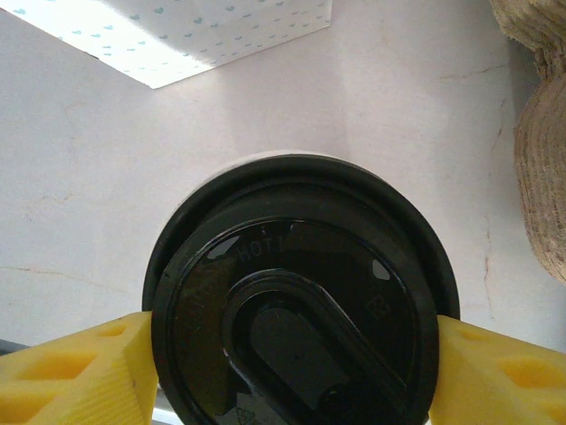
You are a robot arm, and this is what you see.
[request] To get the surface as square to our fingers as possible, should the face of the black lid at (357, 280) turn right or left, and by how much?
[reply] Turn it 3° right.
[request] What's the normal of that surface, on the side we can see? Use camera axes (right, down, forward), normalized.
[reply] [-0.06, 0.01, -1.00]
